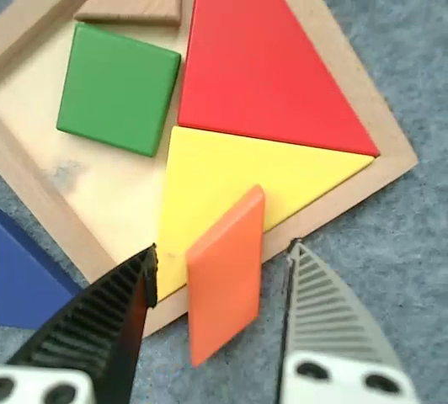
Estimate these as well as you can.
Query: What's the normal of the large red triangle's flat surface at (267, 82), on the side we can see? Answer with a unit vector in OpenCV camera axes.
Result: [0.05, 0.24, -0.97]
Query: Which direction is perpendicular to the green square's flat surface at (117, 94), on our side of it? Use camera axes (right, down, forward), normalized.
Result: [0.03, 0.22, -0.98]
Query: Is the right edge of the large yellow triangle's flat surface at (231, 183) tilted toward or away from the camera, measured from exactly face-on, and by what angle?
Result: Away from the camera by 3 degrees.
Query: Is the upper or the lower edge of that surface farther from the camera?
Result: The lower edge.
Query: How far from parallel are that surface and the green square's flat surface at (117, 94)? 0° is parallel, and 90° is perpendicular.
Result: 1 degree.
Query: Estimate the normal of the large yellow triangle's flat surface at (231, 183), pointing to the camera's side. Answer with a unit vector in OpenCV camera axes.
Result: [0.03, 0.23, -0.97]
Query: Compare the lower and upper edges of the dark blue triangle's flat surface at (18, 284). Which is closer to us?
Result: The upper edge.
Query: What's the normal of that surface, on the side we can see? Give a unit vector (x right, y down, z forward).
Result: [0.05, 0.22, -0.97]
